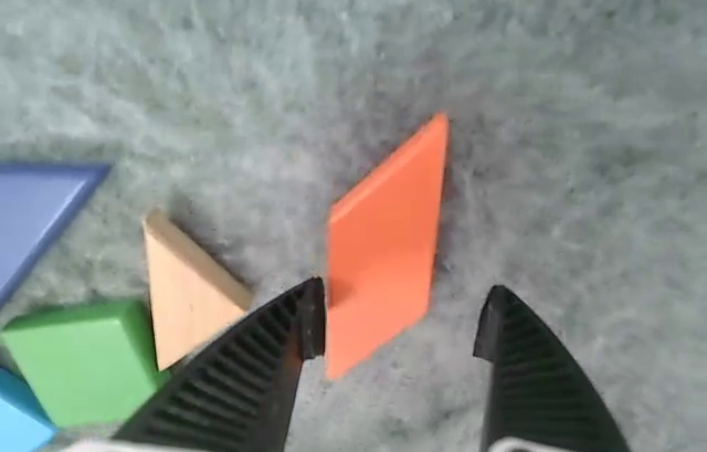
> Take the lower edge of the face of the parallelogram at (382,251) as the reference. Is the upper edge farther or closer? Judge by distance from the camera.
Closer.
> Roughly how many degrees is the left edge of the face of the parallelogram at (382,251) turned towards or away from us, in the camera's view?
Towards us by 6°.
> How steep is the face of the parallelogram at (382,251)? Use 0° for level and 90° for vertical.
4°.
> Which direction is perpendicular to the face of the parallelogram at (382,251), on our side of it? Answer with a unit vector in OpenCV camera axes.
[0.05, 0.45, -0.89]
